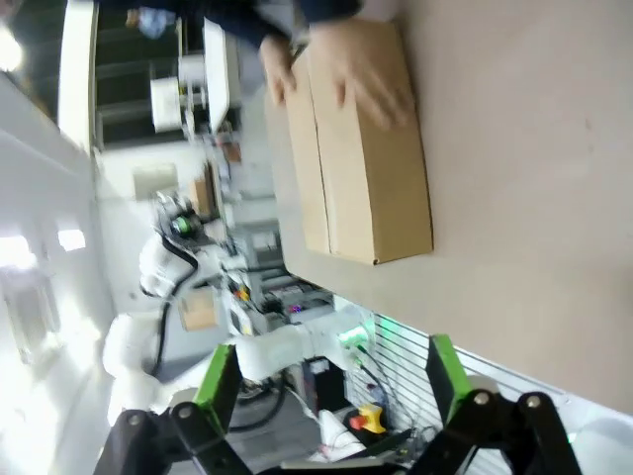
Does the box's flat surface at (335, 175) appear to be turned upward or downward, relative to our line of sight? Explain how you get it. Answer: Normal (right, down, forward): [-0.91, 0.17, -0.39]
Result: Downward.
